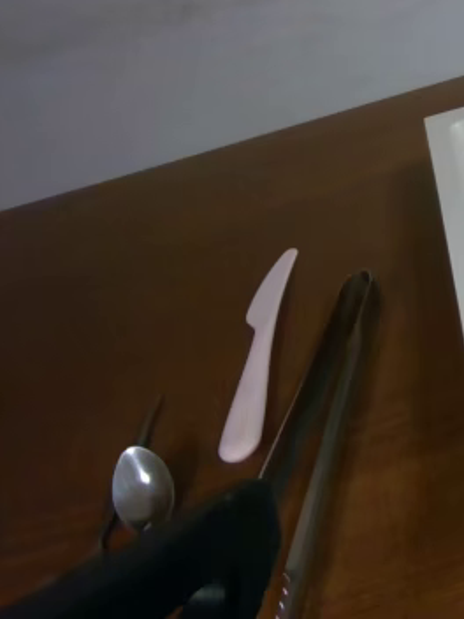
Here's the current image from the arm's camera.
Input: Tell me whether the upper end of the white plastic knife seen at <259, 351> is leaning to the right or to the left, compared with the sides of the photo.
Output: To the right.
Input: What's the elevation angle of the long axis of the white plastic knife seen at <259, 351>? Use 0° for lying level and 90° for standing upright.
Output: 1 deg.
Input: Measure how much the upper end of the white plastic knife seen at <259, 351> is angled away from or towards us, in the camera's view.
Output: Away from us by 45 deg.
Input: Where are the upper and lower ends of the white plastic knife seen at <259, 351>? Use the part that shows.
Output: <280, 246> and <237, 462>
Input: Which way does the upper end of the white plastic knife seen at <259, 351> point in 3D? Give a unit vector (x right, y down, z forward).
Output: x=0.16, y=-0.66, z=0.73
